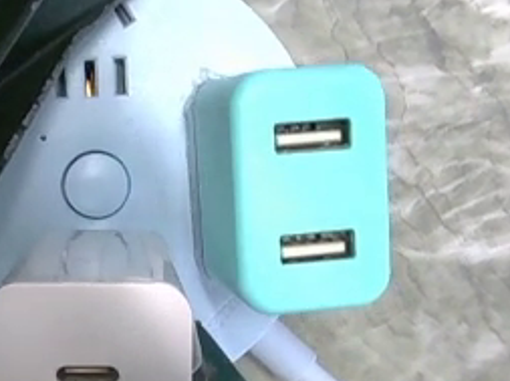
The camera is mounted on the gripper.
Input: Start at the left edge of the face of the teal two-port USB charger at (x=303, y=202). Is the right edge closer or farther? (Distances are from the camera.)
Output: Farther.
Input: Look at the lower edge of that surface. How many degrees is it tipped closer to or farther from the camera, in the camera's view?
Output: 11° farther.
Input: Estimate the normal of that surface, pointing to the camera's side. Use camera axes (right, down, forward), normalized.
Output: (0.09, 0.18, -0.98)
